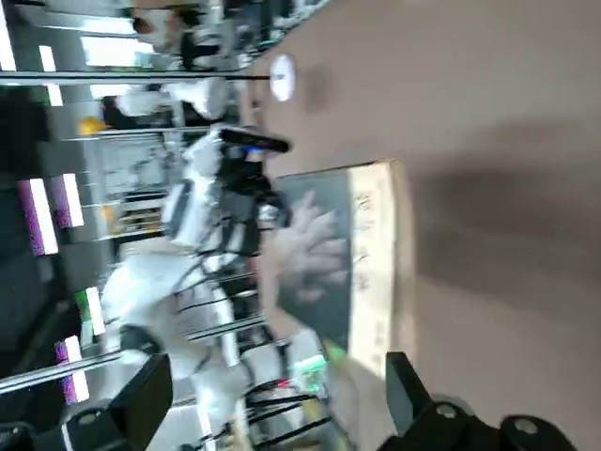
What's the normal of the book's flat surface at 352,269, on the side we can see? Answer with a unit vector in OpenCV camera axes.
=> x=-0.90, y=0.05, z=-0.43
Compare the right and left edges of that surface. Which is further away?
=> The left edge
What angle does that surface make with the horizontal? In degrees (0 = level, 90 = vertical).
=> 6 deg
